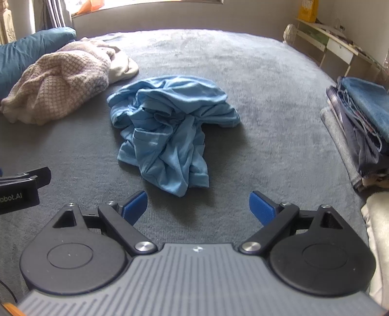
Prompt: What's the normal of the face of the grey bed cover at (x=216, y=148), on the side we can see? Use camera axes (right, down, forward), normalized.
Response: [0.03, -0.58, -0.81]

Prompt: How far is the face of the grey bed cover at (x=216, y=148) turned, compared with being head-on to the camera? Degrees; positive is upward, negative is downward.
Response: 39

